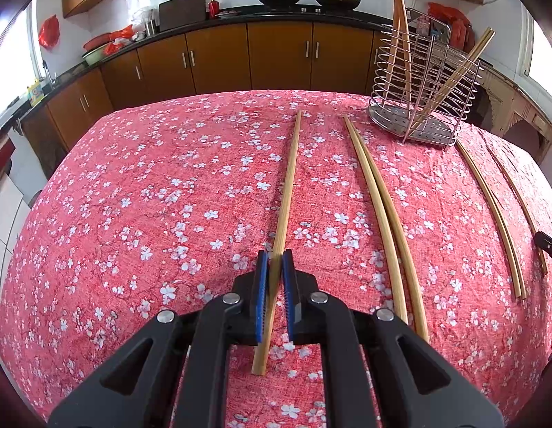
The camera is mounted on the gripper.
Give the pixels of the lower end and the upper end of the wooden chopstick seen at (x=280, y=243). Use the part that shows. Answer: (x=258, y=375) and (x=298, y=110)
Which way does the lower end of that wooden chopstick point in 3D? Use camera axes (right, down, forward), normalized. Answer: x=-0.14, y=0.80, z=-0.58
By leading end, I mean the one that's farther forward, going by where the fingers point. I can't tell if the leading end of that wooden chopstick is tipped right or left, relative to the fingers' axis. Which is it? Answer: right
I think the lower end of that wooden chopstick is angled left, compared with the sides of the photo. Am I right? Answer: yes
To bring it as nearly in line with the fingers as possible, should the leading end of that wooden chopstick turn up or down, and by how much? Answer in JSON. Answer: {"turn": "down", "degrees": 36}
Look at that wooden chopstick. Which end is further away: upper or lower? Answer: upper
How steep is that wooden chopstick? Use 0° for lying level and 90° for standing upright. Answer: 0 degrees
